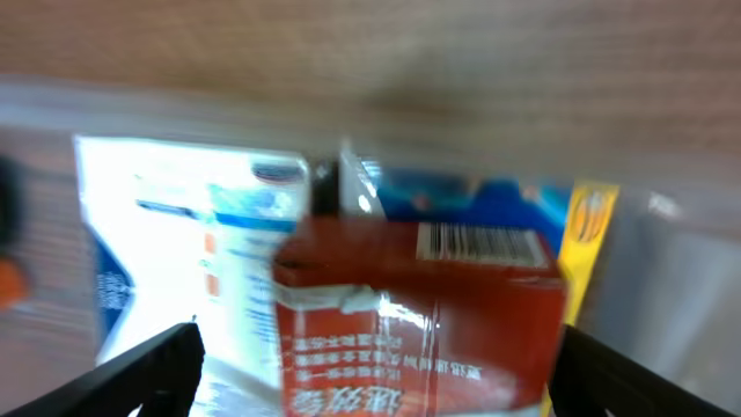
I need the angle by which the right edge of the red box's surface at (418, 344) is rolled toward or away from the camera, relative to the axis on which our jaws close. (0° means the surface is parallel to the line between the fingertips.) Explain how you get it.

Normal (right, down, forward): x=-0.13, y=0.25, z=-0.96
Line between the fingertips: x=1.00, y=0.01, z=0.00
Result: 8° toward

